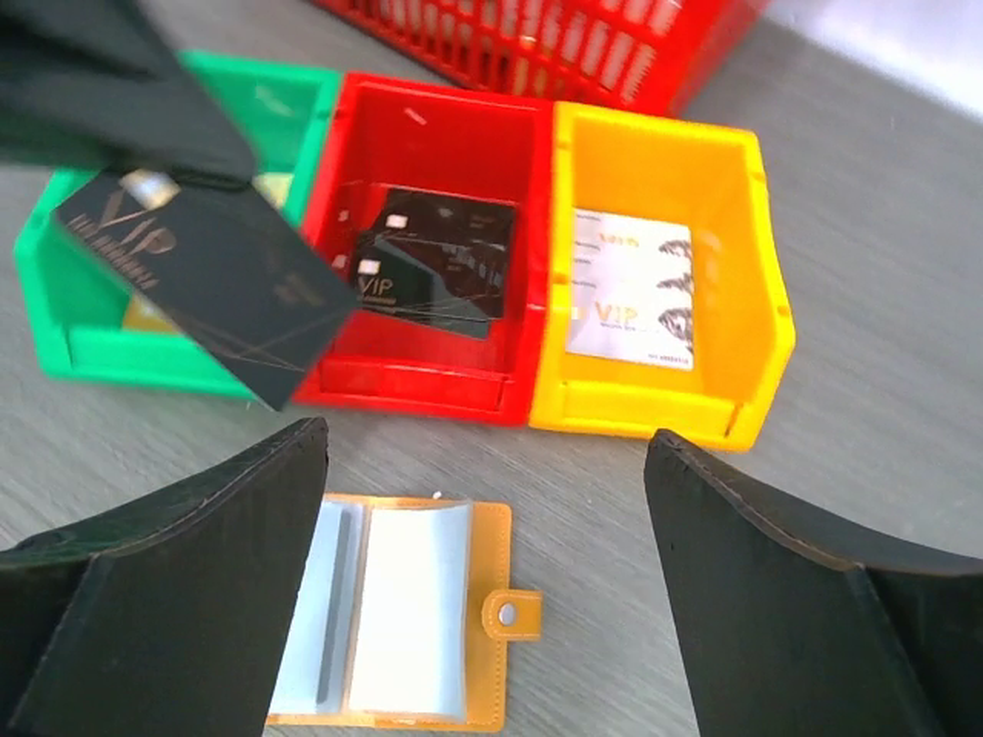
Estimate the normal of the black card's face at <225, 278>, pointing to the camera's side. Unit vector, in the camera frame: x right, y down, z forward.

[0.70, 0.08, -0.71]

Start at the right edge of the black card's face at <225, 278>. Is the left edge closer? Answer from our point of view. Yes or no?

yes

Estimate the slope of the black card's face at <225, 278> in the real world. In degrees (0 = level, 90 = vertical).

48°

